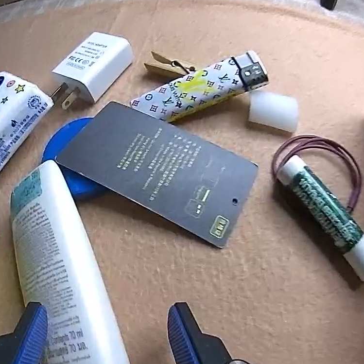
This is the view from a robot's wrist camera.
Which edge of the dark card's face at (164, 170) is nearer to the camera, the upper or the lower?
lower
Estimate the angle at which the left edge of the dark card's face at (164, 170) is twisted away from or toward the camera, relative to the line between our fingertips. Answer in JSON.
{"direction": "away", "degrees": 9}
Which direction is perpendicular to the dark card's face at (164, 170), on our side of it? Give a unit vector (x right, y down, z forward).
[0.09, -0.36, -0.93]
